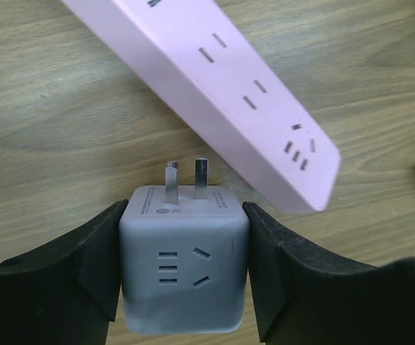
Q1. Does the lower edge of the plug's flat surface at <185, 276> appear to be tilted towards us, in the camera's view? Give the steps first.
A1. Normal (right, down, forward): x=0.06, y=0.21, z=-0.98
Result: nope

